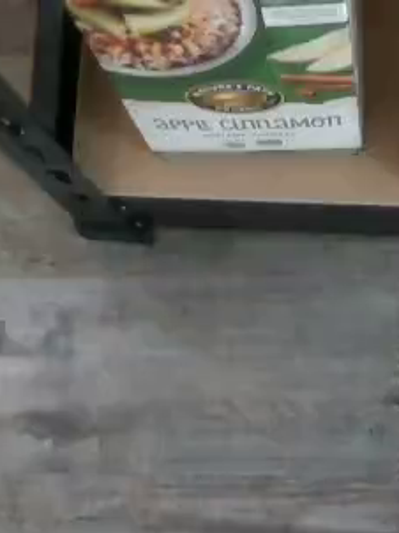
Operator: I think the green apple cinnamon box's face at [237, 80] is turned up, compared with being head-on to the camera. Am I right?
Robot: no
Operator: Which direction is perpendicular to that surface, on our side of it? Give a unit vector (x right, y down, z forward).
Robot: [-0.02, 0.96, -0.28]
